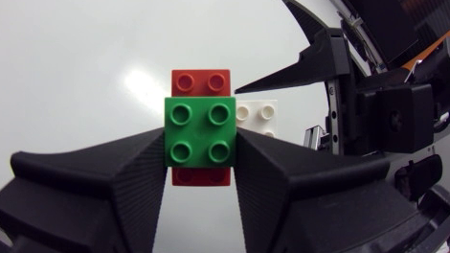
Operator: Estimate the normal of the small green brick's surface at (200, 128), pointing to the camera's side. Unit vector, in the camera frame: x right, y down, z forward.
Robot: x=0.11, y=-0.11, z=-0.99
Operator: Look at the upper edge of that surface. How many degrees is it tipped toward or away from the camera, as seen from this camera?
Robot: 6° away from the camera
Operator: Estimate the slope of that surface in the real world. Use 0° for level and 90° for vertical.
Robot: 31°
